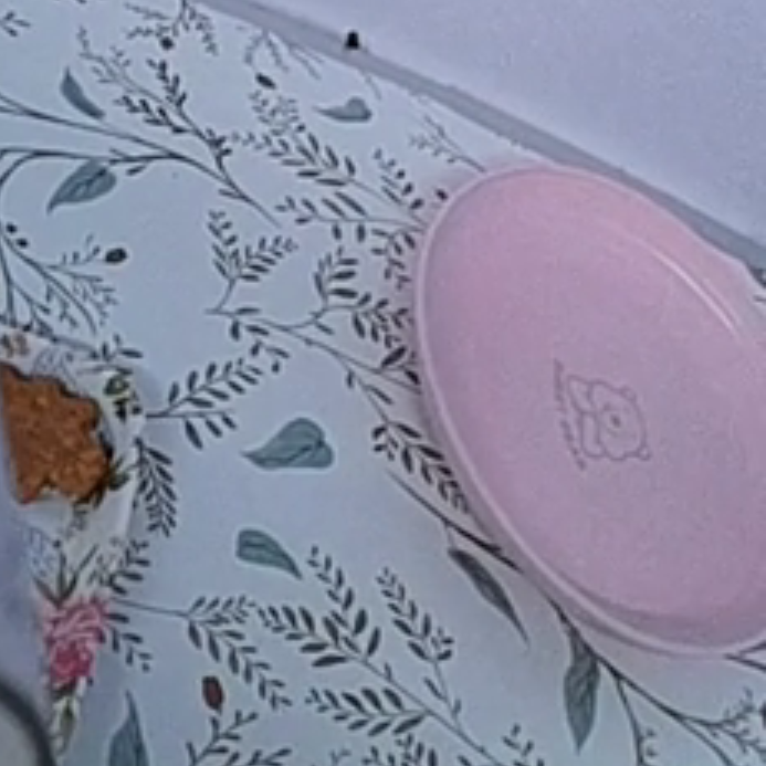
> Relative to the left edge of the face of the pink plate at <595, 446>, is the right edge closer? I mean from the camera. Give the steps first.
Normal (right, down, forward): [0.47, -0.49, -0.73]
Result: no
